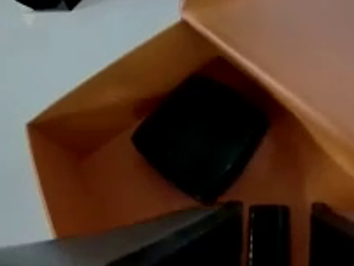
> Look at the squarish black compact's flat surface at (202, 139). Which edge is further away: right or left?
left
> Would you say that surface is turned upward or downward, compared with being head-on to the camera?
up
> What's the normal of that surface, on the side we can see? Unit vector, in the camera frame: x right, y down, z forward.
x=-0.33, y=-0.42, z=-0.85
